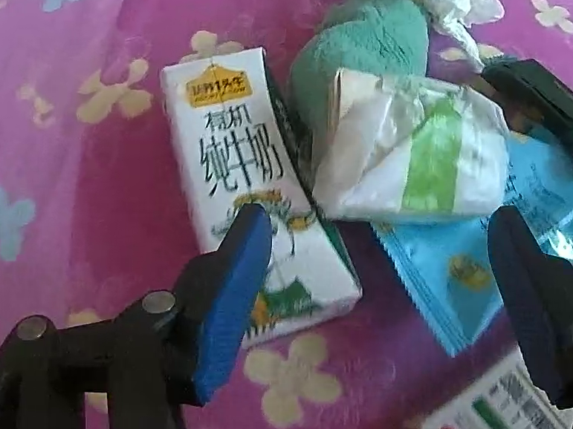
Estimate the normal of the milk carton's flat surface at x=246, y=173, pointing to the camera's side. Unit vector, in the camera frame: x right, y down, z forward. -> [0.02, -0.40, -0.92]
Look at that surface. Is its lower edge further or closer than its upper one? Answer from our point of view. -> closer
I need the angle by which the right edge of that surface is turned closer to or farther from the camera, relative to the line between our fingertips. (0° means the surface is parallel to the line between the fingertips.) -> 10° farther from the camera
